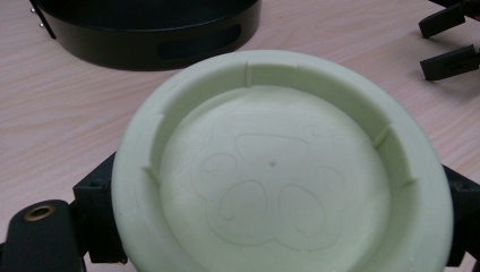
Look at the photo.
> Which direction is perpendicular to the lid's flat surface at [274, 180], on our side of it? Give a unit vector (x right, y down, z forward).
[0.02, -0.53, -0.85]
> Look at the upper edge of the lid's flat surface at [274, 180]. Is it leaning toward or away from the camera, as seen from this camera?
away
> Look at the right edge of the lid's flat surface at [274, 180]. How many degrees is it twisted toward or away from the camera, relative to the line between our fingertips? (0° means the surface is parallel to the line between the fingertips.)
1° away
